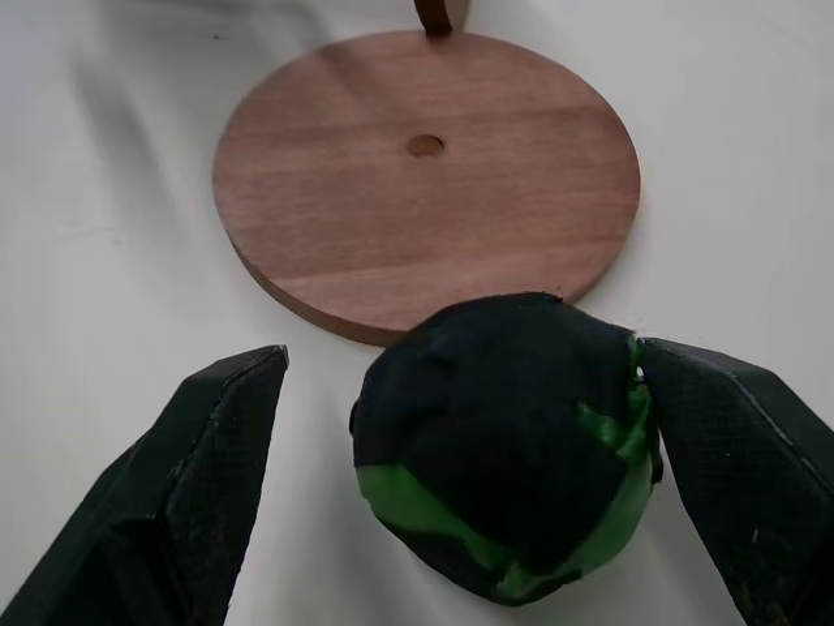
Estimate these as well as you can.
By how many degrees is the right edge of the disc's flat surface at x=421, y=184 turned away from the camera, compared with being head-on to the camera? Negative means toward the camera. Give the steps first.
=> Normal (right, down, forward): (0.03, -0.51, -0.86)
Result: 3
